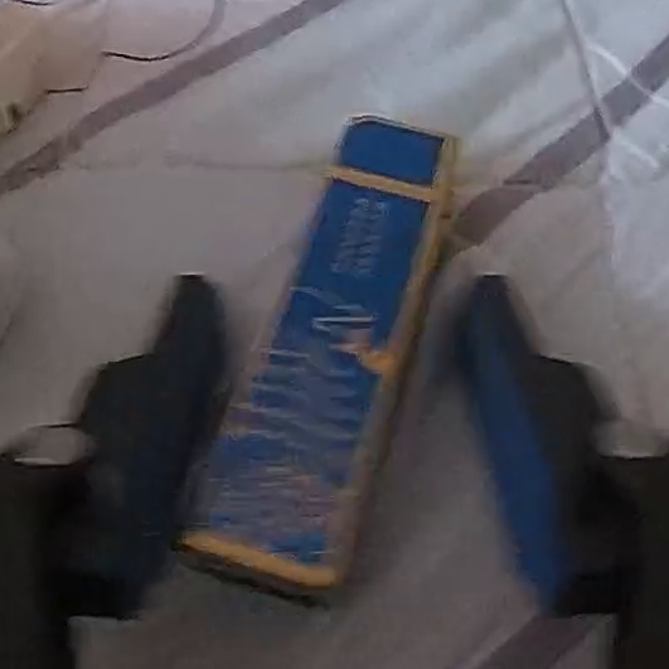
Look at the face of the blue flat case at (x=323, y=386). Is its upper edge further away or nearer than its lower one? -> further away
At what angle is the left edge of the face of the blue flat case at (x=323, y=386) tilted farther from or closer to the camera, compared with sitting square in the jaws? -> 1 degree farther
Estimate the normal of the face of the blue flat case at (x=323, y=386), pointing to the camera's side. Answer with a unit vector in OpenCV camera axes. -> x=-0.02, y=-0.46, z=-0.89
